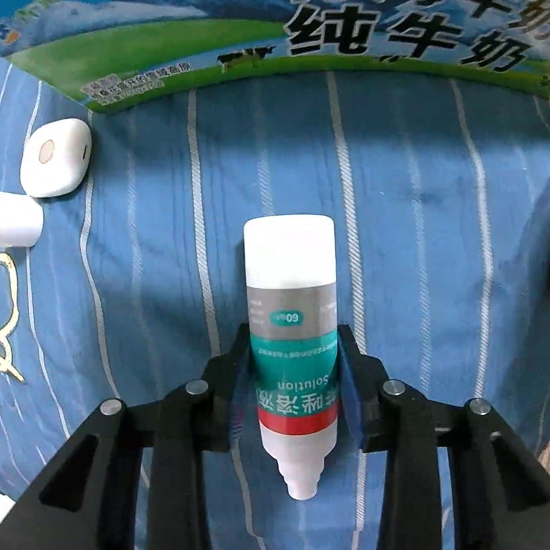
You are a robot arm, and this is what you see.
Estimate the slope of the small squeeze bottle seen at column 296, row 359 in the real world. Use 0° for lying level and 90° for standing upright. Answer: 3°
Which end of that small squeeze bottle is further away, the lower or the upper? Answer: lower
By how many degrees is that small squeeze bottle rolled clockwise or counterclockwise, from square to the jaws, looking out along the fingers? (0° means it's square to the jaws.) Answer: 3° counterclockwise
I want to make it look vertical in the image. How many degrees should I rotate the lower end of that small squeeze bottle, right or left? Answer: turn it 3° left
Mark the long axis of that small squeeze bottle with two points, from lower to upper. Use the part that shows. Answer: column 303, row 500 and column 289, row 215
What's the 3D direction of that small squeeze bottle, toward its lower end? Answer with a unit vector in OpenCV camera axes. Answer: x=0.05, y=0.99, z=0.16
